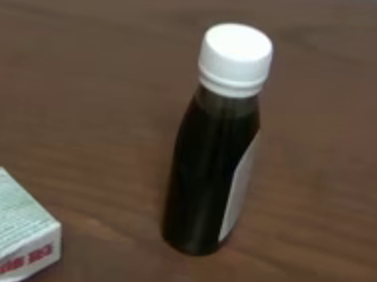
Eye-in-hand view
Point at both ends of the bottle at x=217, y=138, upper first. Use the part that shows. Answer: x=244, y=25 and x=188, y=254
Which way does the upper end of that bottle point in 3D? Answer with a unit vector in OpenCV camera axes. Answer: (0.18, -0.81, -0.55)
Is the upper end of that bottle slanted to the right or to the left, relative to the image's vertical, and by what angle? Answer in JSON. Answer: {"direction": "right", "degrees": 14}
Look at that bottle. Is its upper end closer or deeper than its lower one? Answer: Closer.
